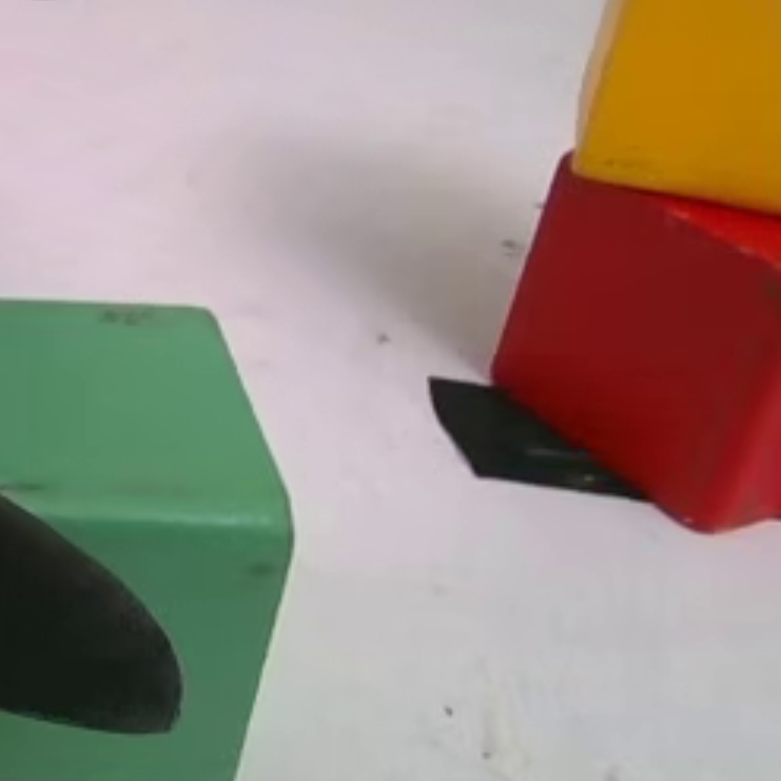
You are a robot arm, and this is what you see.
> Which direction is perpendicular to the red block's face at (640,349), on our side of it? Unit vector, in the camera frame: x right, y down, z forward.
x=-0.72, y=0.27, z=-0.64
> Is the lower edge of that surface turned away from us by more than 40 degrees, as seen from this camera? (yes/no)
no
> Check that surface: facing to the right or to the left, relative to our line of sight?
left
